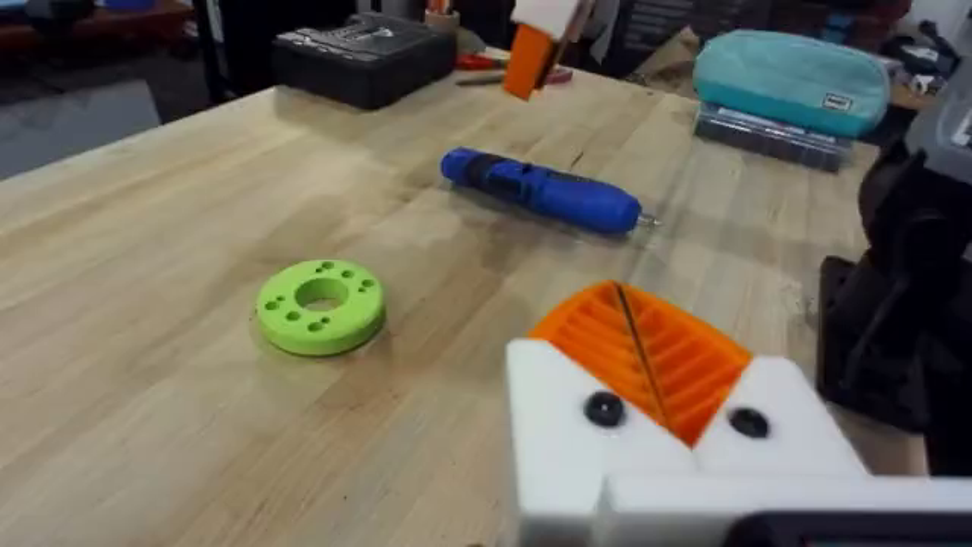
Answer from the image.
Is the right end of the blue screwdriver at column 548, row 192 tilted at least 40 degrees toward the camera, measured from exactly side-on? No.
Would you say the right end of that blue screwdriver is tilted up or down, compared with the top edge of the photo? Down.
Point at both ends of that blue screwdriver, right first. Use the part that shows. column 656, row 225 and column 442, row 160
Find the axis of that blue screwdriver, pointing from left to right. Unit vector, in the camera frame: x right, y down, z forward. x=0.89, y=0.33, z=-0.32
